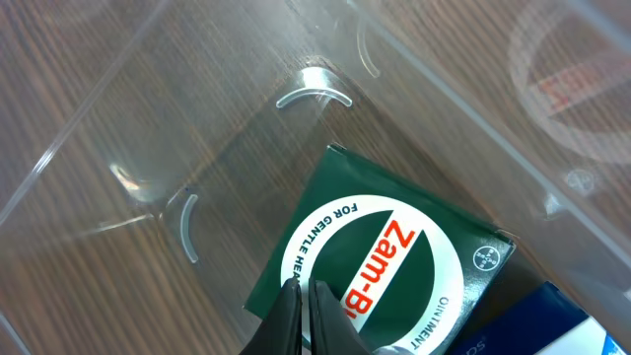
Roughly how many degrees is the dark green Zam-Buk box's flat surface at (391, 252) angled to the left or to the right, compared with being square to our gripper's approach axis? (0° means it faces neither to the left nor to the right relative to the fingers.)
To the left by 12°

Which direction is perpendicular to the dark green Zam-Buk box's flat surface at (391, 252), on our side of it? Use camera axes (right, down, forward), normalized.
(-0.20, 0.03, -0.98)

